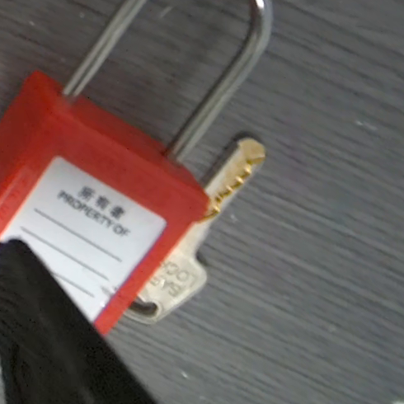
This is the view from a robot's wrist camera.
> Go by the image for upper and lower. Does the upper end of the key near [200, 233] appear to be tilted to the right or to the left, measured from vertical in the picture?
right
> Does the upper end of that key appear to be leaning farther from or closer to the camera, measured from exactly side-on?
closer
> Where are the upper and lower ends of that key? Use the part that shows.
[251, 137] and [148, 331]
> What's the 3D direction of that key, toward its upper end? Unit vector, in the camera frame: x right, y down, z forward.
(0.47, -0.81, -0.35)
